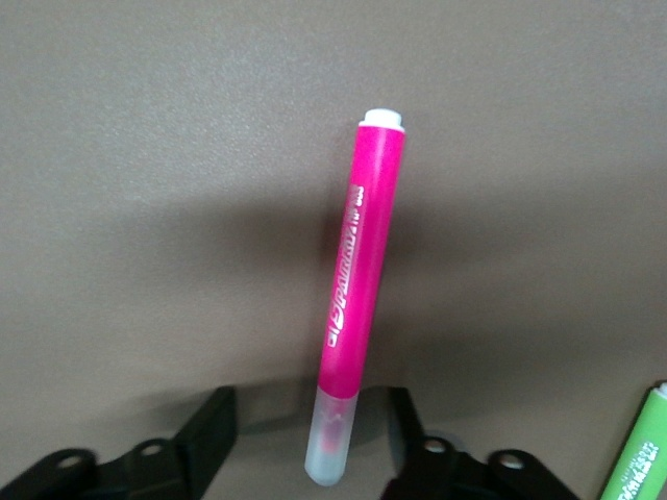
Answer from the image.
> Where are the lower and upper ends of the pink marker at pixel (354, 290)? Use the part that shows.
(320, 484) and (385, 109)
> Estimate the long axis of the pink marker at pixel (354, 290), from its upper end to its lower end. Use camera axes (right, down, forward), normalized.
x=-0.15, y=0.96, z=0.23
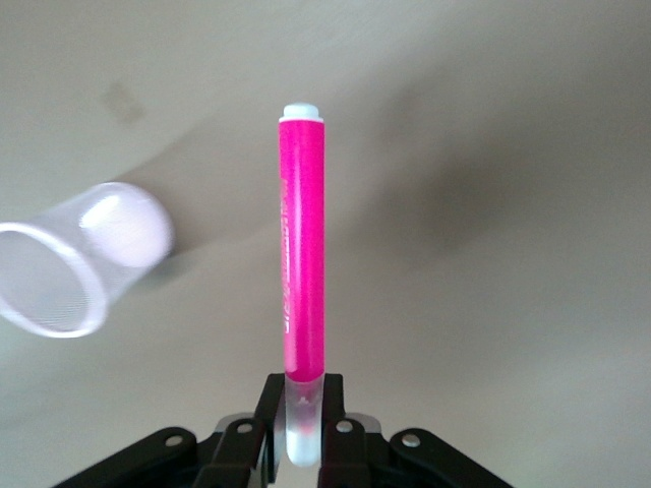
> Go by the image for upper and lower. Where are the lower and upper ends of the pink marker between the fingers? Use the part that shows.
(307, 465) and (300, 104)
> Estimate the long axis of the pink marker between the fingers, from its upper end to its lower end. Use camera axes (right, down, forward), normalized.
x=0.00, y=0.98, z=0.22
